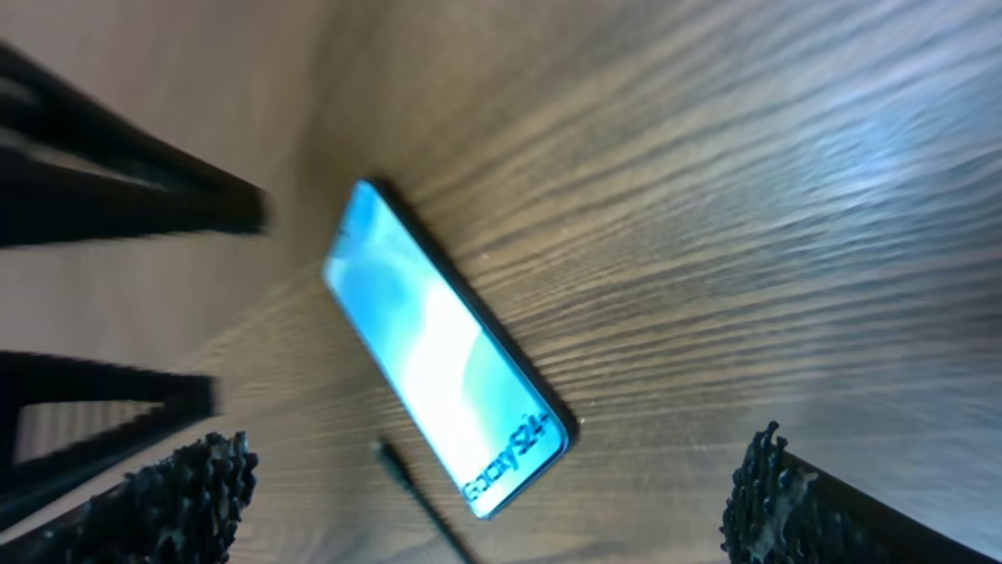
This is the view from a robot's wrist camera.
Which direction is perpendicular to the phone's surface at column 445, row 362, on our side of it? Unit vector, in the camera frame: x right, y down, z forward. [-0.63, 0.14, -0.76]
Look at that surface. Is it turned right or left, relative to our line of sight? left
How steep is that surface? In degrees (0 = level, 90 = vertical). 1°
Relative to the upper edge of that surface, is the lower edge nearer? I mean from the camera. nope
